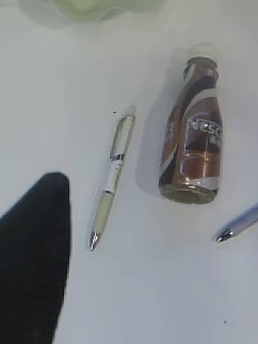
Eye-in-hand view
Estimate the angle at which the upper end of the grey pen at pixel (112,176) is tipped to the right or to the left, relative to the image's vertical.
14° to the right

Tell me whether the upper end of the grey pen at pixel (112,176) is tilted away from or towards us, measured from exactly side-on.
away from us

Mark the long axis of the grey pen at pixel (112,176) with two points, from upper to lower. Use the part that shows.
(130,106) and (93,251)

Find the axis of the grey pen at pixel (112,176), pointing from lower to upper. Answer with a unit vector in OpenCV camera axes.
x=0.23, y=-0.93, z=0.28

